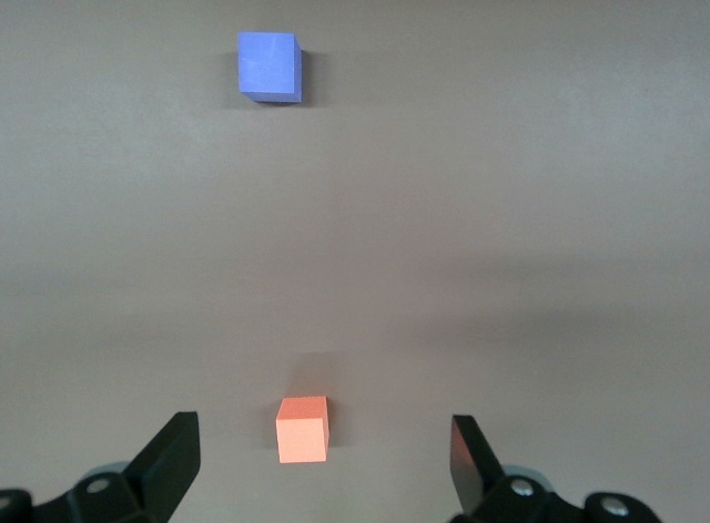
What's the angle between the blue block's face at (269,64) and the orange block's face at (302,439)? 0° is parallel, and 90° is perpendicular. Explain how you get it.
Normal (right, down, forward): x=0.04, y=0.28, z=-0.96
Other normal: x=0.00, y=0.15, z=-0.99
Result: 8 deg
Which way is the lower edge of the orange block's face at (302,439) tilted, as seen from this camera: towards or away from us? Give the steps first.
Normal (right, down, forward): x=0.00, y=0.15, z=-0.99
Result: away
